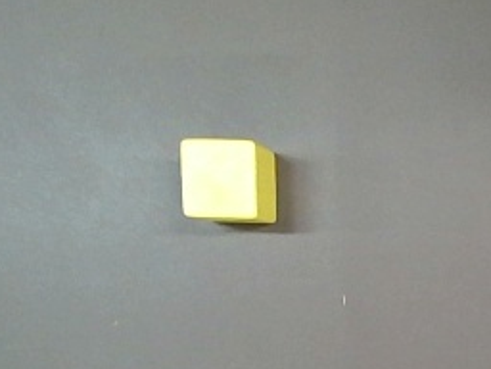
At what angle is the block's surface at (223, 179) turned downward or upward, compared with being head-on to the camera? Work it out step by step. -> Normal (right, down, forward): x=-0.28, y=-0.10, z=-0.95
Result: 6 degrees up
